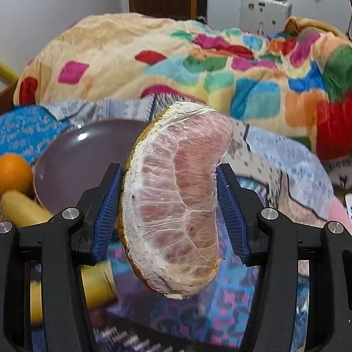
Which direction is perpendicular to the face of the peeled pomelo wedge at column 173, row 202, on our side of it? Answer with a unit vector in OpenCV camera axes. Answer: (0.30, -0.34, -0.89)
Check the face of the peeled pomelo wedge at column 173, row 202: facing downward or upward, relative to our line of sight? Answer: Upward.
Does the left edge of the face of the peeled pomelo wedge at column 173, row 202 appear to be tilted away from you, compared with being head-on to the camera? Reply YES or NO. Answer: NO
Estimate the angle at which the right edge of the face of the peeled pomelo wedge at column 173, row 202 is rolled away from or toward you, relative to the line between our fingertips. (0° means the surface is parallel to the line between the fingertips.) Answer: 16° away from me.
